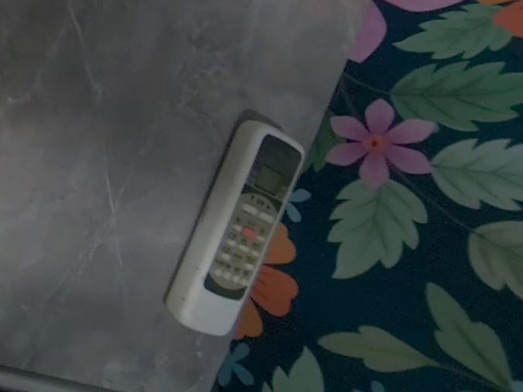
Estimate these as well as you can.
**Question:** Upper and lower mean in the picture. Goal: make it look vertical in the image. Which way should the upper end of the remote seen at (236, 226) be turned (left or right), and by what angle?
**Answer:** Turn it 21 degrees left.

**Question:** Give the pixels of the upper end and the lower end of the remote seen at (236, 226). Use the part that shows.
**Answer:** (276, 119) and (195, 333)

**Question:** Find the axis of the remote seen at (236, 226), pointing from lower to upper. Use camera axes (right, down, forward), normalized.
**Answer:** x=0.36, y=-0.93, z=0.02

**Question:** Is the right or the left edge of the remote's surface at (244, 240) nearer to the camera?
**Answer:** Left.

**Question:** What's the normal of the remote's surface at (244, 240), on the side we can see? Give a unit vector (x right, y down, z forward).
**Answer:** x=0.81, y=0.31, z=-0.49

